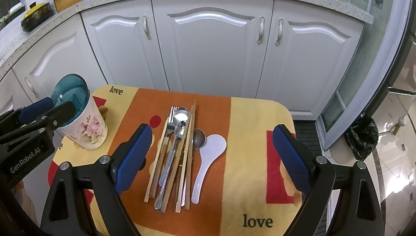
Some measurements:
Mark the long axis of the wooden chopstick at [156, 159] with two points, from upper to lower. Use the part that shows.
[168, 116] and [145, 202]
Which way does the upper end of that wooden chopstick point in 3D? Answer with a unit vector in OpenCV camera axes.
x=0.10, y=-0.81, z=0.58
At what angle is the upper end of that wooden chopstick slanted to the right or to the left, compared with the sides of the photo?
to the right by 15 degrees
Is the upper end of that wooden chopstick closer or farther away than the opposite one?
farther away
